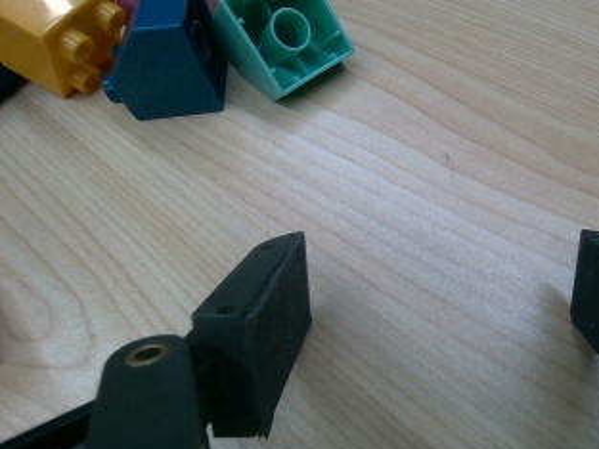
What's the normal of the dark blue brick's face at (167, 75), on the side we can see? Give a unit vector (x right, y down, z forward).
[0.02, 0.86, -0.51]
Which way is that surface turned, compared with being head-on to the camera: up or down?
Down
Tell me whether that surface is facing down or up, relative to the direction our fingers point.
Down
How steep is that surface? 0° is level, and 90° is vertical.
89 deg
